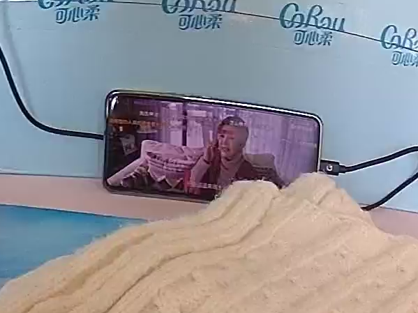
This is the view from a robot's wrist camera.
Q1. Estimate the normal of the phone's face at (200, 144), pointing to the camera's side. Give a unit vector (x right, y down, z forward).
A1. x=0.11, y=0.06, z=-0.99

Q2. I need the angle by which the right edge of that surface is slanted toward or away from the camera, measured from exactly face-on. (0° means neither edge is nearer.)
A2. away by 5°

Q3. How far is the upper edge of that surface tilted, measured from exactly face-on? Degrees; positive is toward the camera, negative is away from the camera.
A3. 2

